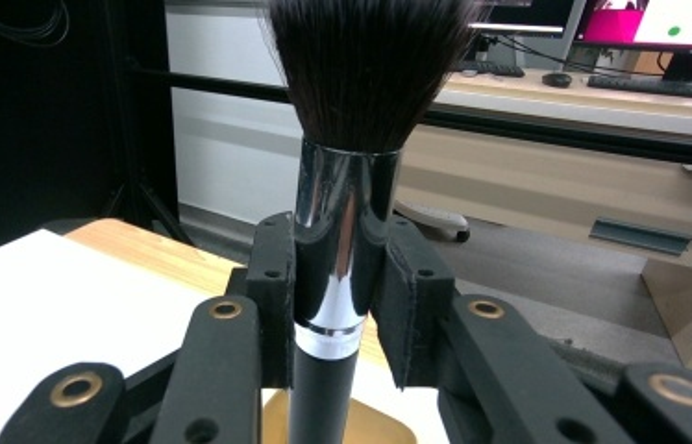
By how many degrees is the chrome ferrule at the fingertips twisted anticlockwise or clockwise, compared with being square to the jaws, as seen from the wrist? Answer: 5° clockwise
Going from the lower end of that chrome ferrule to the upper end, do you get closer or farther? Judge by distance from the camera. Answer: closer
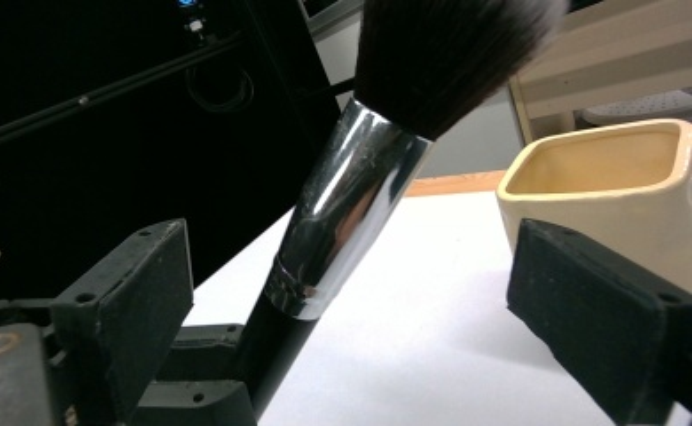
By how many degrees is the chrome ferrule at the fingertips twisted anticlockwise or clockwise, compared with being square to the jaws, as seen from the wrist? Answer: 25° clockwise
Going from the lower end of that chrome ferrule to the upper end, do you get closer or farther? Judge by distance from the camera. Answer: closer
